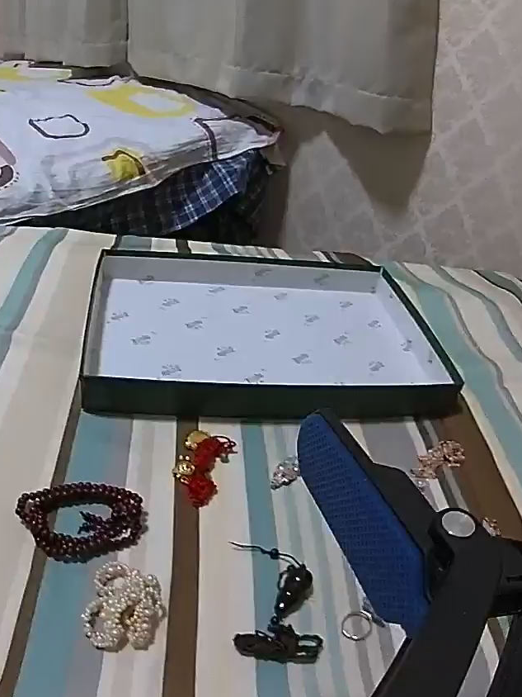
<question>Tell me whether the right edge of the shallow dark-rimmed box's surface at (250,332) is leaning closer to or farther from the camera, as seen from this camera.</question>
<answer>farther</answer>
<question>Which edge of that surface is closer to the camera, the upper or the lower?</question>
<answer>lower</answer>
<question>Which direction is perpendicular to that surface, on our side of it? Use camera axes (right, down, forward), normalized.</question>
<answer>(0.20, -0.79, -0.58)</answer>
